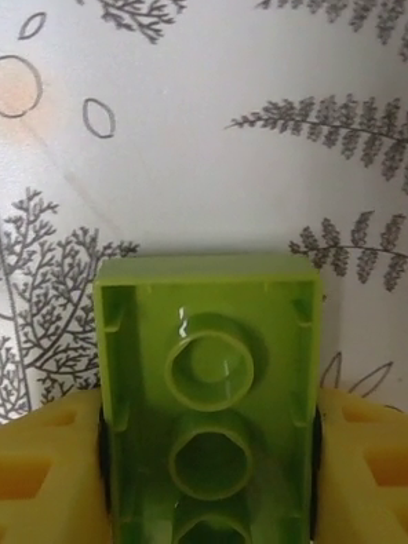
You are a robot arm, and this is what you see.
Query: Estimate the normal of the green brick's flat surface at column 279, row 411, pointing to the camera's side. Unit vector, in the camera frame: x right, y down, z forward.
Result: x=0.00, y=0.32, z=-0.95
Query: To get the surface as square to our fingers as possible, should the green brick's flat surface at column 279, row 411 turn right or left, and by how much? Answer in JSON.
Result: {"turn": "right", "degrees": 1}
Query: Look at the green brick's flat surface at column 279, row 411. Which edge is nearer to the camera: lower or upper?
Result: the upper edge
